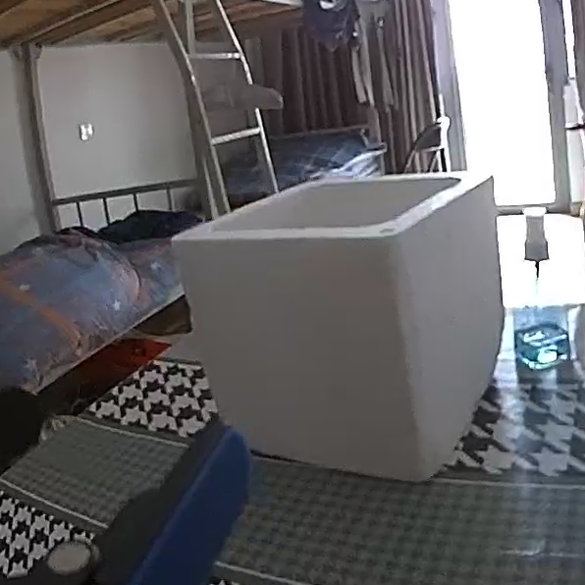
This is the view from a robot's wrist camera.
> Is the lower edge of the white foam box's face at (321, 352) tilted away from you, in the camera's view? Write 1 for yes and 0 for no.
1
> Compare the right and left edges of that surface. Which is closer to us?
Right
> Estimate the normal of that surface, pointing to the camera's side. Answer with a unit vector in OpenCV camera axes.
x=-0.56, y=0.37, z=-0.74
